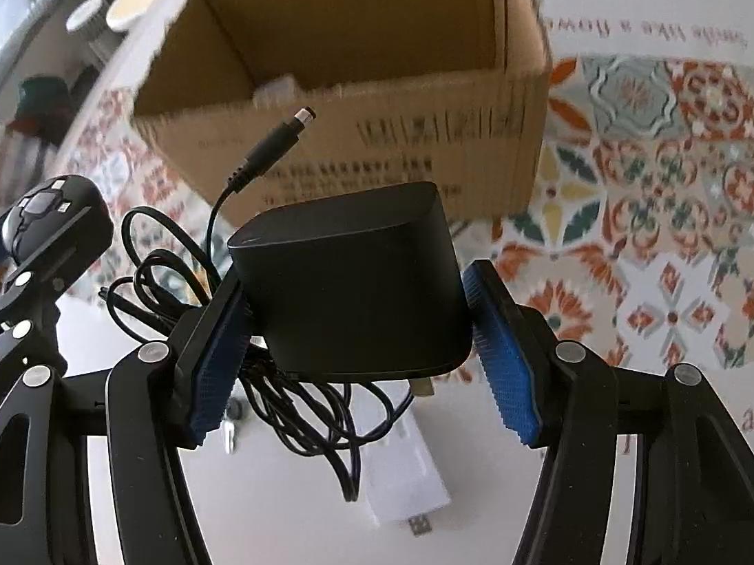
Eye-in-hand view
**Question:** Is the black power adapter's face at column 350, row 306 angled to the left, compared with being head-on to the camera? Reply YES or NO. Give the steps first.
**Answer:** Normal (right, down, forward): (-0.18, 0.43, -0.88)
Result: YES

